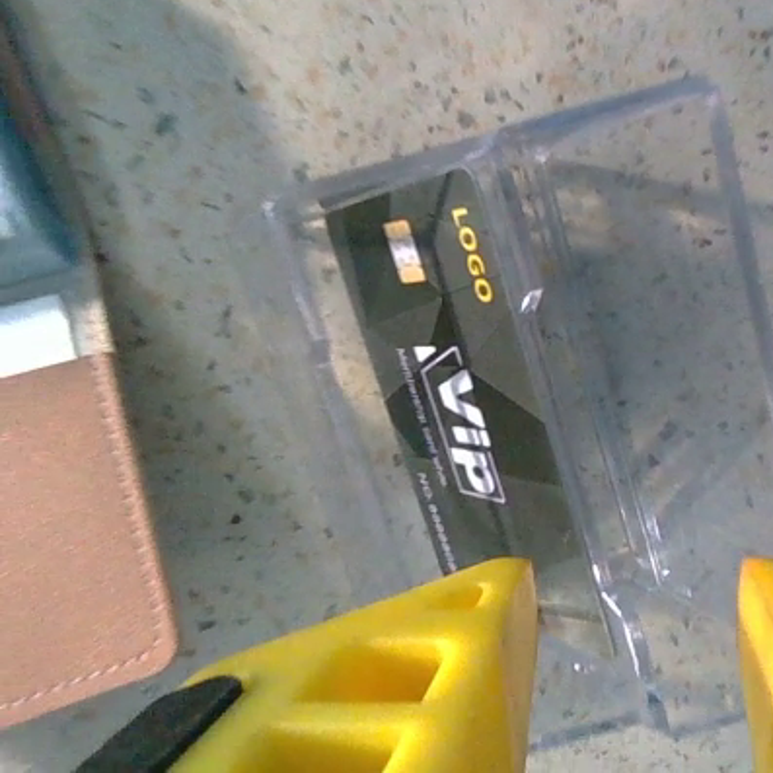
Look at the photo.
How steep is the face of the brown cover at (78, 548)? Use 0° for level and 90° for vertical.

17 degrees

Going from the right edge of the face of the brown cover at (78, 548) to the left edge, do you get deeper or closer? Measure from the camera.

Deeper

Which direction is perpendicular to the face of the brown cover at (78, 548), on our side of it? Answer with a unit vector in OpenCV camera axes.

x=-0.14, y=-0.07, z=-0.99

